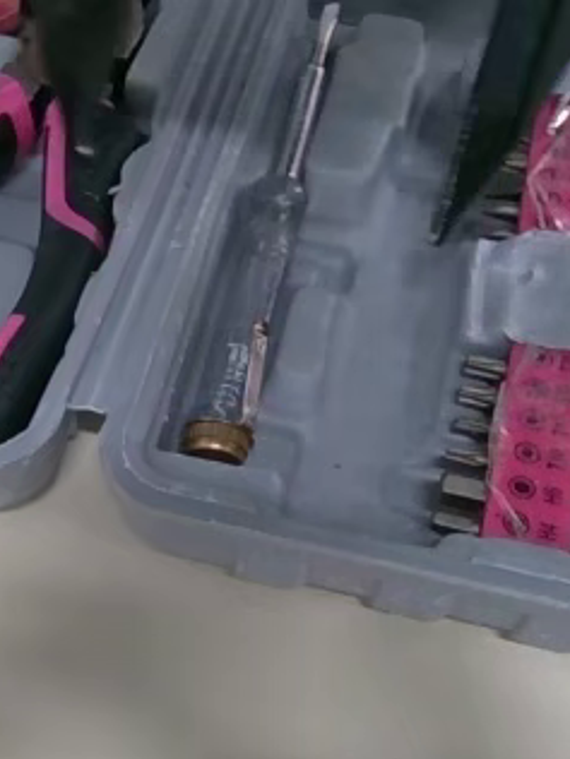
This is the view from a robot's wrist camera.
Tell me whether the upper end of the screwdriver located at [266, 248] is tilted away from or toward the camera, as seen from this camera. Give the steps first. Ends: upper [331, 2]; lower [211, 460]
Axis, lower to upper (right, down, forward): [0.17, -0.77, 0.61]
Result: away from the camera
